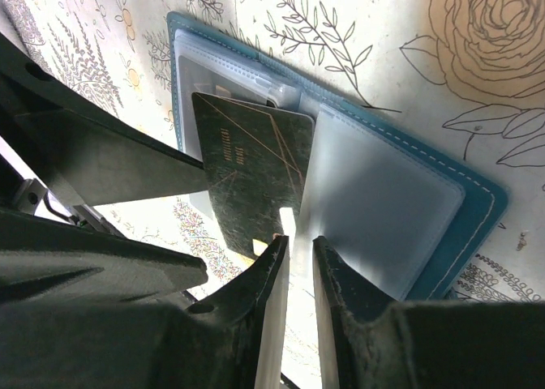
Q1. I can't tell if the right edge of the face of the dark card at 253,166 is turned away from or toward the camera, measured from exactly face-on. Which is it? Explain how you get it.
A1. Normal (right, down, forward): x=-0.53, y=0.54, z=-0.66
Result: toward

